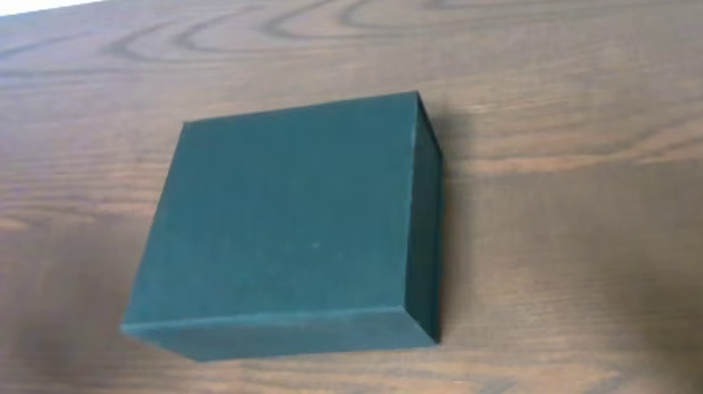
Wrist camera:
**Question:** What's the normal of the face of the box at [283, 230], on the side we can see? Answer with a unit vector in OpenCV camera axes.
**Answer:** (-0.38, -0.52, -0.76)

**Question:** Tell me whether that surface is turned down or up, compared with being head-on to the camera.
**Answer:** up

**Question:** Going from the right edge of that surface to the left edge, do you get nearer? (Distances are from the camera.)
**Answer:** no

